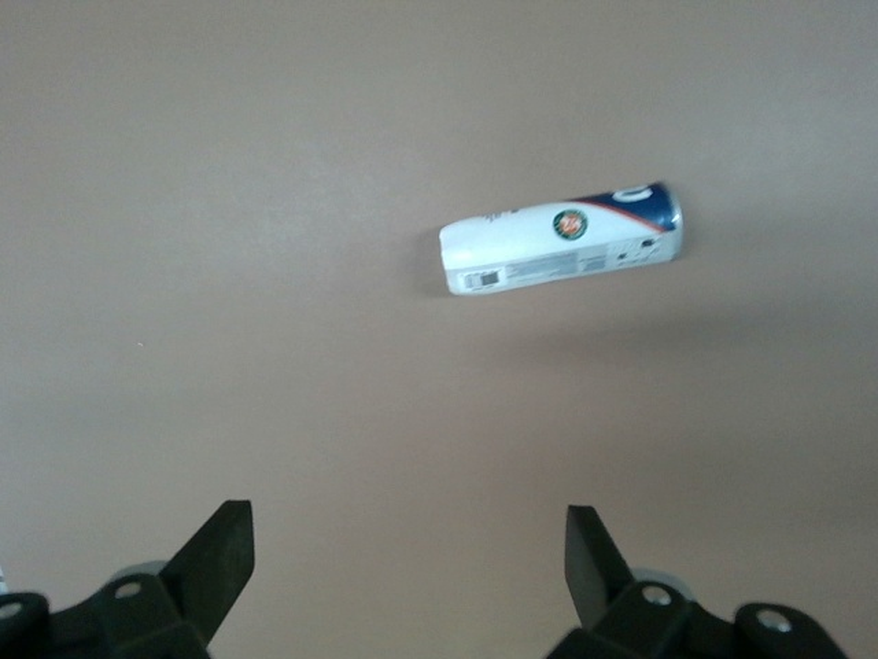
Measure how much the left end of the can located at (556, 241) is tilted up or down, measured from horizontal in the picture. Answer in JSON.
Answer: {"direction": "down", "degrees": 11}
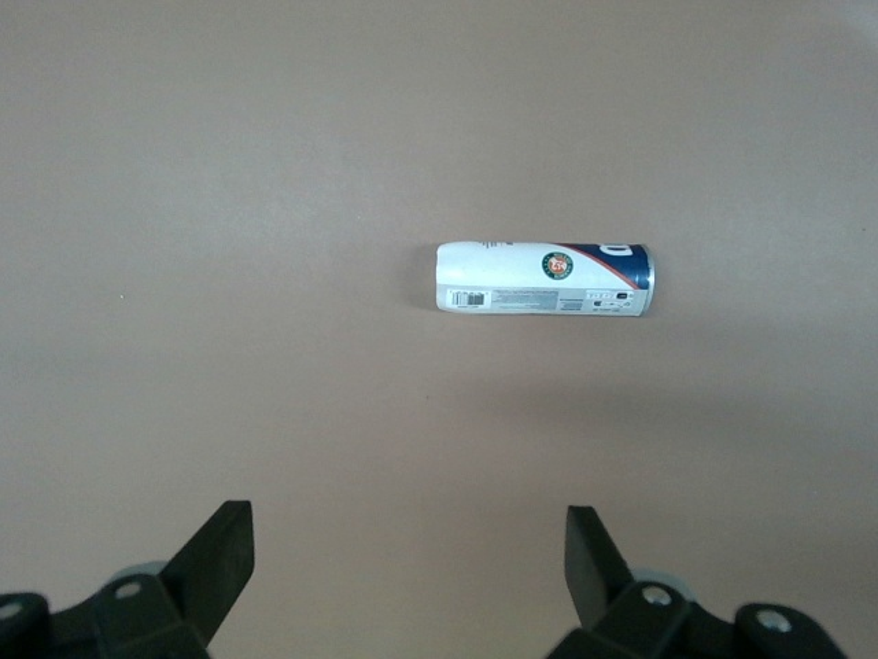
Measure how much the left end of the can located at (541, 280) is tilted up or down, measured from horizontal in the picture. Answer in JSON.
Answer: {"direction": "up", "degrees": 1}
